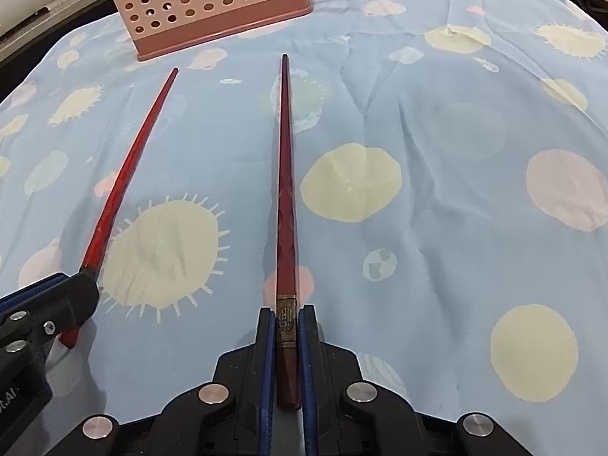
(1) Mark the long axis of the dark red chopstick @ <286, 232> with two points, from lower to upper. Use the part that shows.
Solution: <288, 410> and <284, 54>
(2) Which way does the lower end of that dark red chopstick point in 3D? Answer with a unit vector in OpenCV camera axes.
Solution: x=0.04, y=0.76, z=-0.65
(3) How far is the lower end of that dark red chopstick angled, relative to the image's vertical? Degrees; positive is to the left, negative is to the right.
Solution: -1
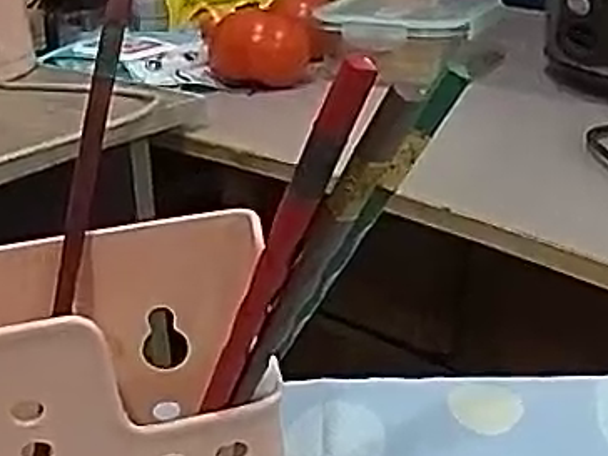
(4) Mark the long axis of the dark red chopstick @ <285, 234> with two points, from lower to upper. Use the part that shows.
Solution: <208, 414> and <365, 56>
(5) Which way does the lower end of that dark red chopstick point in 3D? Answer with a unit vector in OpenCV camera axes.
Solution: x=-0.33, y=0.75, z=0.58
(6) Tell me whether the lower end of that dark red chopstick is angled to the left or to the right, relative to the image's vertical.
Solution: to the left
